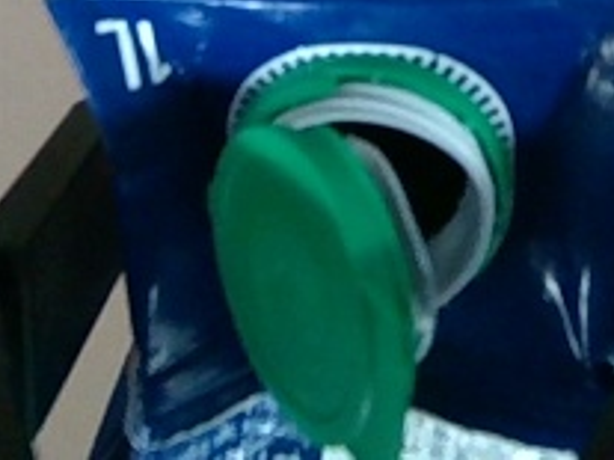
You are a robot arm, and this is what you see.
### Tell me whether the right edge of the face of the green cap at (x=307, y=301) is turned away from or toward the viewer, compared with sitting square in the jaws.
Toward the viewer.

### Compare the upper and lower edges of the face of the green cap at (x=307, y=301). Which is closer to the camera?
The upper edge.

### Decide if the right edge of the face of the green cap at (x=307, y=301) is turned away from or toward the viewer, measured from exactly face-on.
Toward the viewer.

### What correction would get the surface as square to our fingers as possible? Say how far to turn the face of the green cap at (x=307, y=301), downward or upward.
Turn it 7 degrees upward.

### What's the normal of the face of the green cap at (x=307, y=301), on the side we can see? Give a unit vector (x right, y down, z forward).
(-0.69, 0.44, -0.58)

